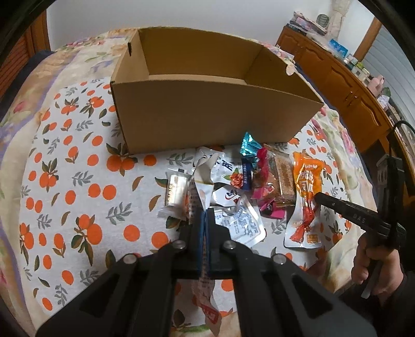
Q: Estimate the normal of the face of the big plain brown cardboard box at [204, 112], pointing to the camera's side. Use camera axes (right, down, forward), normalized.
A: (0.24, 0.90, -0.37)
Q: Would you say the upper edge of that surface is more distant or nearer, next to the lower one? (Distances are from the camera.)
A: Nearer
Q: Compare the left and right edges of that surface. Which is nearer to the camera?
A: Left
